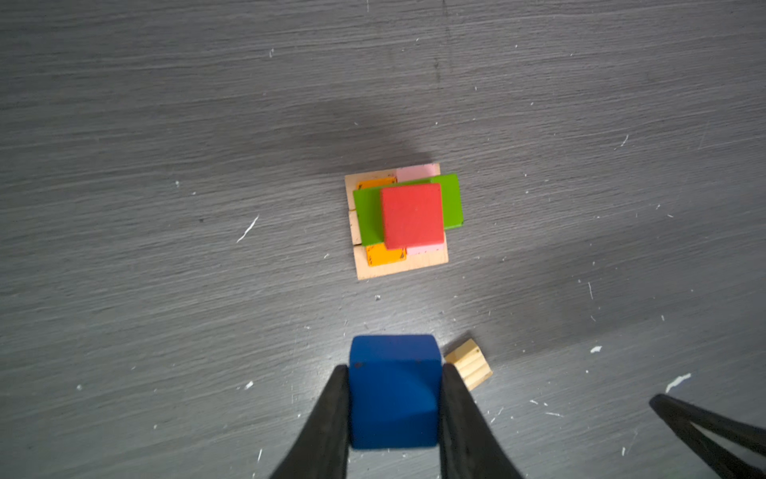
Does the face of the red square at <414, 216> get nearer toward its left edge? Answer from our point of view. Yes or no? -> yes
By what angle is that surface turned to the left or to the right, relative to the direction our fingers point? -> 8 degrees right
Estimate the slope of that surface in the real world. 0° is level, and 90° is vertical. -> 1 degree
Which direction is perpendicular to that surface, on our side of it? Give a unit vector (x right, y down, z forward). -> x=0.11, y=0.10, z=-0.99
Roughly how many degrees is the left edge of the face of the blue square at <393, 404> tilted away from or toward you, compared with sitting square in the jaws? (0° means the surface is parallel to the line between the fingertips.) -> 0 degrees
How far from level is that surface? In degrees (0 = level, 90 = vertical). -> 10 degrees
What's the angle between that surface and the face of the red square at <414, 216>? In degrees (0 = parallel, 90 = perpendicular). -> 9 degrees
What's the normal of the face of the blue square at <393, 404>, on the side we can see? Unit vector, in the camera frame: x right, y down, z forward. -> x=-0.03, y=0.03, z=-1.00
